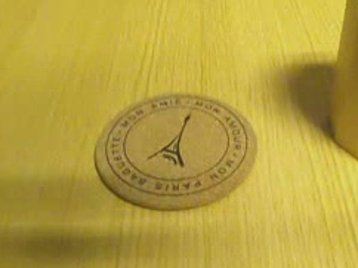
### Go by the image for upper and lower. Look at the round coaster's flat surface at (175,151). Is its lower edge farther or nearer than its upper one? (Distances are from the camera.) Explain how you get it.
Normal (right, down, forward): (-0.08, -0.68, -0.73)
Result: nearer

